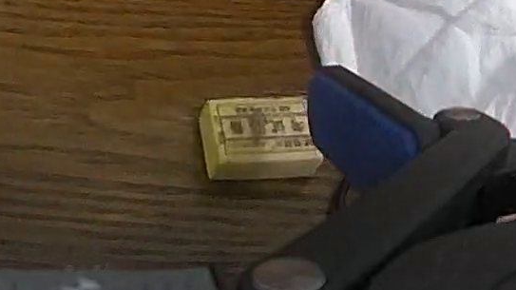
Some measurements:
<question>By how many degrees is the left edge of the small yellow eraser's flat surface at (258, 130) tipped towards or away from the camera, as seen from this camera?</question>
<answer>towards by 17 degrees</answer>
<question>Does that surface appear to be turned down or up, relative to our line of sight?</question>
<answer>up</answer>
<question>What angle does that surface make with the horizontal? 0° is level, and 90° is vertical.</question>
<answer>3 degrees</answer>
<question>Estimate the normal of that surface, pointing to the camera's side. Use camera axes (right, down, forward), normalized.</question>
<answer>(0.25, -0.52, -0.82)</answer>
